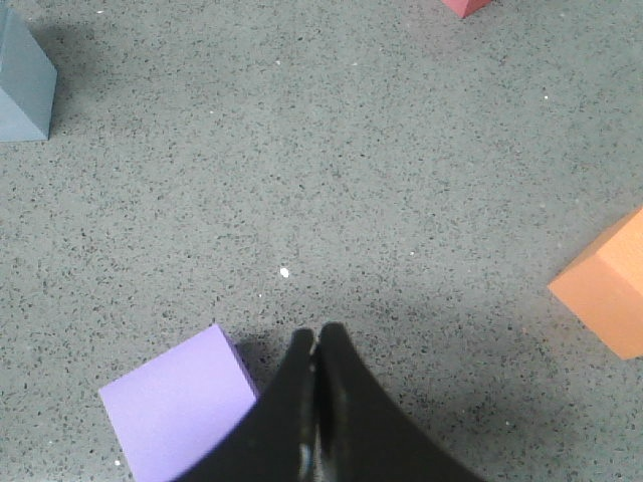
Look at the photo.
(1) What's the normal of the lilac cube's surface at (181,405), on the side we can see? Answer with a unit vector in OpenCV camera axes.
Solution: (0.03, -0.35, -0.93)
